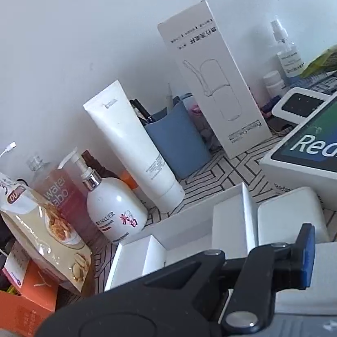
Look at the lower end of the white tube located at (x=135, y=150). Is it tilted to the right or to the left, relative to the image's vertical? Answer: right
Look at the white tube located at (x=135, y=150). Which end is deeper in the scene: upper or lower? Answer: lower
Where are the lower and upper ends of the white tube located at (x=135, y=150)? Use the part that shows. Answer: (x=175, y=207) and (x=101, y=90)
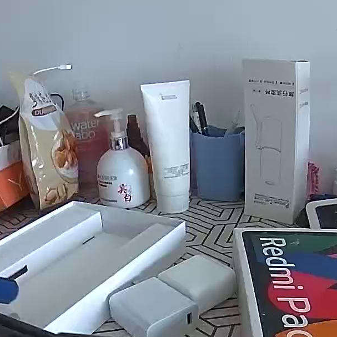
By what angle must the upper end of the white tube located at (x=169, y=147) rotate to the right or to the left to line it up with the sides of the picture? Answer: turn it right by 4 deg
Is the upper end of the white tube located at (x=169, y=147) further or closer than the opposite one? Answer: closer
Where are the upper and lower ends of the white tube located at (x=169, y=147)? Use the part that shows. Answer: (x=164, y=81) and (x=173, y=212)
